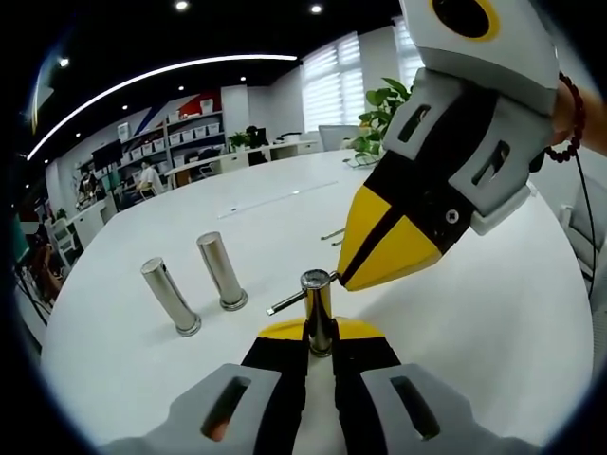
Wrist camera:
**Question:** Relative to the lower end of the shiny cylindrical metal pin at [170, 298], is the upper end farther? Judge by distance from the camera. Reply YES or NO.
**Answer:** NO

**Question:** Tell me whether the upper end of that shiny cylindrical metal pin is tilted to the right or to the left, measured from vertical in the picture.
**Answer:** Left.

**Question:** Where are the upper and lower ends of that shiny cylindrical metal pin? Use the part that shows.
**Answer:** [148, 260] and [195, 333]

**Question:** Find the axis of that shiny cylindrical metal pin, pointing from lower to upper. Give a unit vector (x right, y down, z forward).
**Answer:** (-0.11, -0.89, -0.44)

